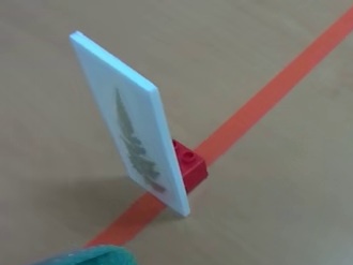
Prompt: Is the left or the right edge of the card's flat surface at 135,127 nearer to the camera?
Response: Right

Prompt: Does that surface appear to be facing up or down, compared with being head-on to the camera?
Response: Down

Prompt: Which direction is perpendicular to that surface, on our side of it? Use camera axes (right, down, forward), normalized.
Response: [-0.73, 0.55, -0.40]

